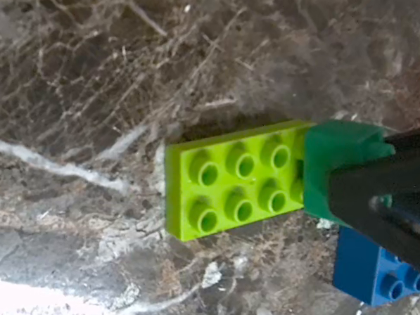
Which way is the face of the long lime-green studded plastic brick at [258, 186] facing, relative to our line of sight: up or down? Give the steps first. Normal (right, down, forward): (0.58, 0.15, -0.80)
Result: down
